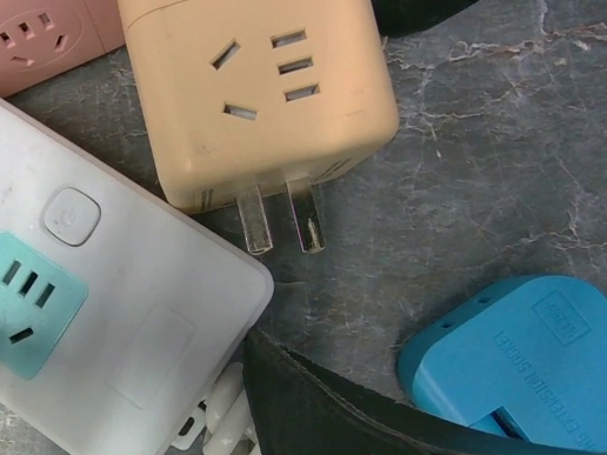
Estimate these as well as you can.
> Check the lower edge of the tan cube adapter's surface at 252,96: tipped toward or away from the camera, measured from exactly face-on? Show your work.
Normal (right, down, forward): [0.19, -0.09, -0.98]
Result: toward the camera
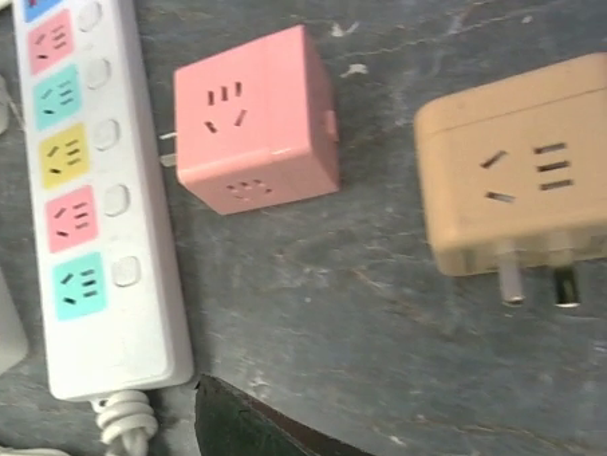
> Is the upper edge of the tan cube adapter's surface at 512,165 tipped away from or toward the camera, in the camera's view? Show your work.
Normal (right, down, forward): [-0.26, -0.26, -0.93]
Result: away from the camera
